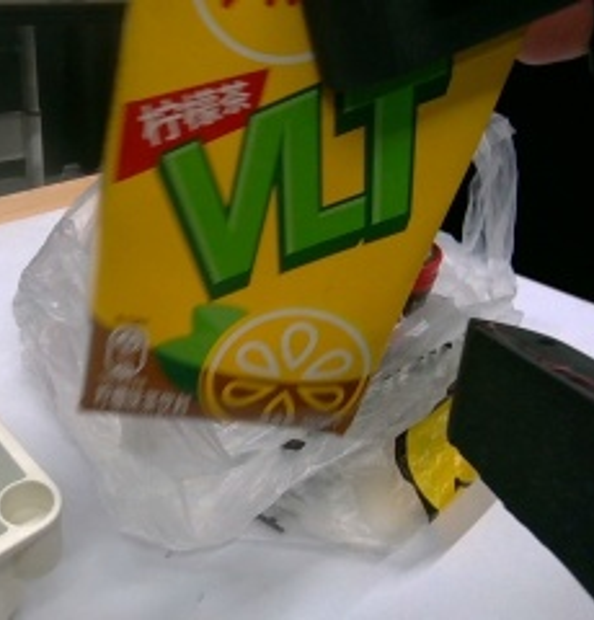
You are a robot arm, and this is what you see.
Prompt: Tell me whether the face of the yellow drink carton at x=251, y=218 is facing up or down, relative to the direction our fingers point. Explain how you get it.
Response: Normal (right, down, forward): [0.24, 0.49, -0.84]
Fingers: [-0.24, -0.30, 0.92]
Result: down

